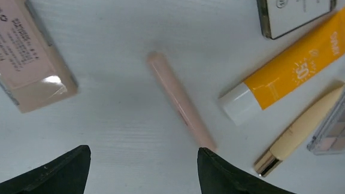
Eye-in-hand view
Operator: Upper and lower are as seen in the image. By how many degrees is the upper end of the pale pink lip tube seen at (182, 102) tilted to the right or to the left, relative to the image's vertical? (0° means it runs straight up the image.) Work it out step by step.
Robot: Ends: upper (151, 52); lower (212, 152)
Result: To the left by 31 degrees
